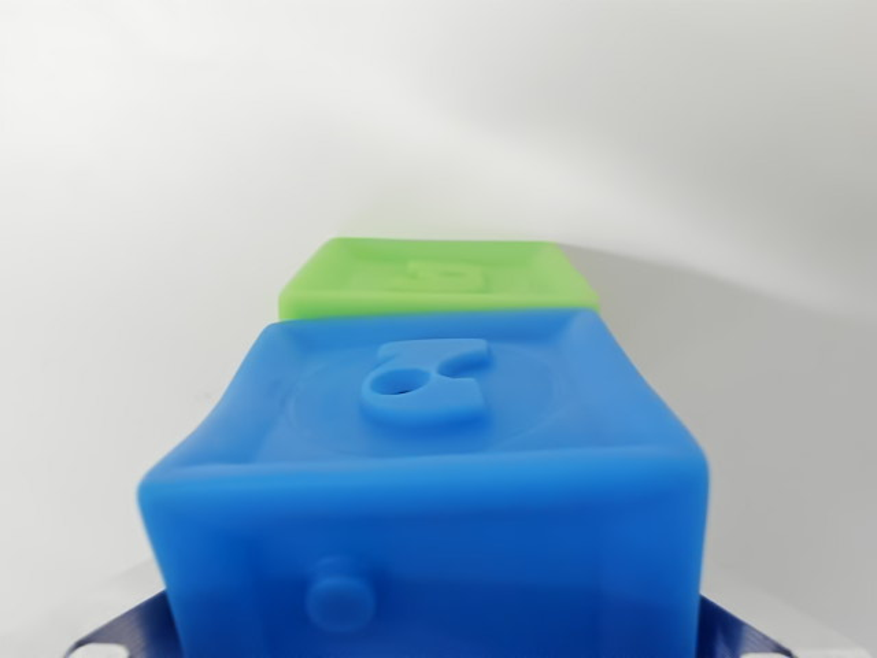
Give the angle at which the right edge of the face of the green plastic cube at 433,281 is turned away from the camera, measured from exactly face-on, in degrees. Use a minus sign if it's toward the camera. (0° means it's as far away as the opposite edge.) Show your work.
Normal (right, down, forward): [0.02, -0.96, -0.30]
Result: 4
